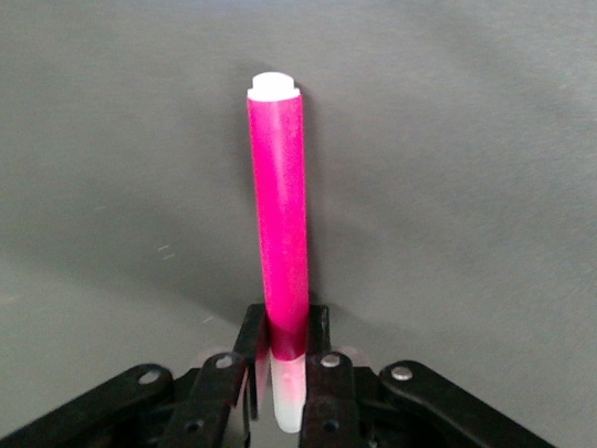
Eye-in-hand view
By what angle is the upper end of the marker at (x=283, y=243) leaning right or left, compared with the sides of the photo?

left by 3 degrees

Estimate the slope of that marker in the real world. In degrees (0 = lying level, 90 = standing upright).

2 degrees

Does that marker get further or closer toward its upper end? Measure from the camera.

closer

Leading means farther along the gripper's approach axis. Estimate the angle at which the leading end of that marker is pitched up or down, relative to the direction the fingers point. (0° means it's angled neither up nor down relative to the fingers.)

down by 72 degrees

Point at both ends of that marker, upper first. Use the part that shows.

(x=275, y=72) and (x=291, y=432)

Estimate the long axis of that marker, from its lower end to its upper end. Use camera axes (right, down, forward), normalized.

(-0.03, -0.88, -0.47)

